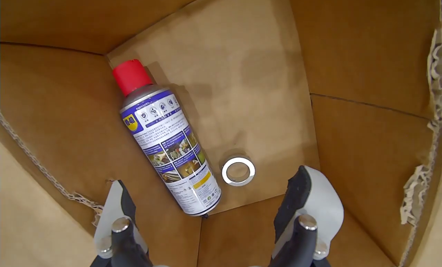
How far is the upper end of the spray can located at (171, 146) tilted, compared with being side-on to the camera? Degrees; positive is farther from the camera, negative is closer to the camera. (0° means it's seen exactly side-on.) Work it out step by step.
Ends: upper (122, 62); lower (211, 213)
Axis, lower to upper (right, down, forward): (-0.39, -0.89, -0.25)
Result: -14
